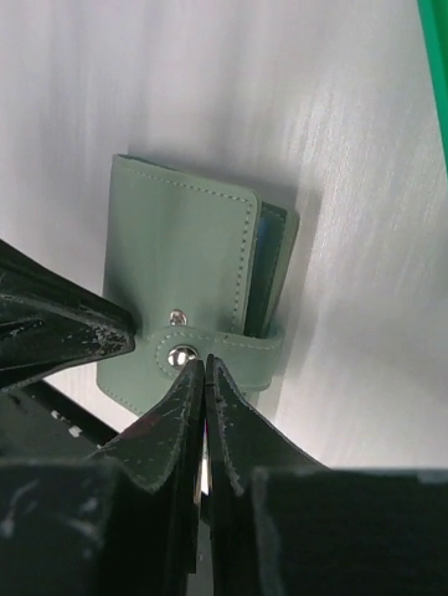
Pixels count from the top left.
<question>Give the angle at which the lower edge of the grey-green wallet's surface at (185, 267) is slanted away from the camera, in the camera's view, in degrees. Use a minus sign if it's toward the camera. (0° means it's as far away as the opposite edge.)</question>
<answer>14</answer>
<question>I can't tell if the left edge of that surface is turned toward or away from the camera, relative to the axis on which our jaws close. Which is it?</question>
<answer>away</answer>
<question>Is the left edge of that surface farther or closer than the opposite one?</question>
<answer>farther</answer>
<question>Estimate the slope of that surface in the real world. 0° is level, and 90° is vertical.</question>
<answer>1 degree</answer>
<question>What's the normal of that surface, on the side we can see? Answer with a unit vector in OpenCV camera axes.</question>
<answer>(-0.59, 0.23, -0.77)</answer>
